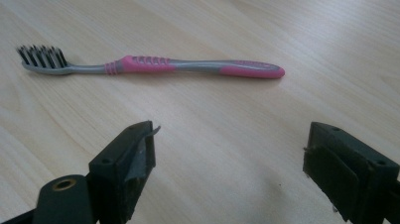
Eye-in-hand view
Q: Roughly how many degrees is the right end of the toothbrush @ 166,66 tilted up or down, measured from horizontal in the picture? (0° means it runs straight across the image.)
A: 0°.
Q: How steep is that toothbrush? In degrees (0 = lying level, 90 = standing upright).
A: 2°.
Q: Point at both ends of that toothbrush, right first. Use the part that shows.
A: 285,67 and 19,66
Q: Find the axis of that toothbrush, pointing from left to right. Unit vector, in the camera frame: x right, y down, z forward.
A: (1.00, 0.00, -0.02)
